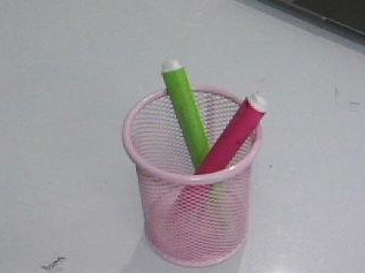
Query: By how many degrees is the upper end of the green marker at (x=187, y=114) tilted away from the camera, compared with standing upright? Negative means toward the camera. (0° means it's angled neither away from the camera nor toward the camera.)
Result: 16
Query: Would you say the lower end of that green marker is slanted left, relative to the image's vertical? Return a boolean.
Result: False
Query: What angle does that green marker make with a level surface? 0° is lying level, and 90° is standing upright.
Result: 69 deg
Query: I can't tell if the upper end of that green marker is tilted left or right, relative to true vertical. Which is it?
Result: Left
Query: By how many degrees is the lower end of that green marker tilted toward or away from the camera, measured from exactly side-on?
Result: 24 deg away
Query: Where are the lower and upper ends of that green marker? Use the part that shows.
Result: (x=204, y=165) and (x=169, y=60)
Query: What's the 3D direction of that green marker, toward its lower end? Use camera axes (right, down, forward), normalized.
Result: (0.29, 0.85, 0.44)
